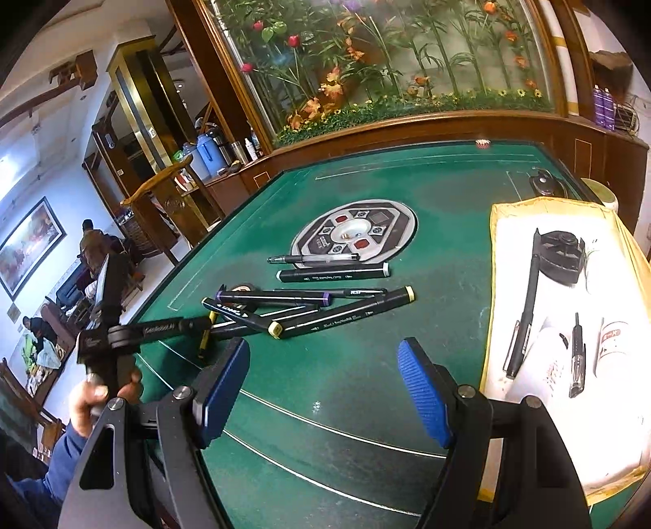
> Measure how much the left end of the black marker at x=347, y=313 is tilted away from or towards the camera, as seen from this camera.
away by 7 deg
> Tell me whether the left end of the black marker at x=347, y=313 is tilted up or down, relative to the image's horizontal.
down
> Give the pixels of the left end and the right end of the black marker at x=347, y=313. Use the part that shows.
x=280, y=332 and x=414, y=292
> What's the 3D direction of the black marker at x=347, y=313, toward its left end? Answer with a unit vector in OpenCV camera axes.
(-0.94, 0.31, 0.14)
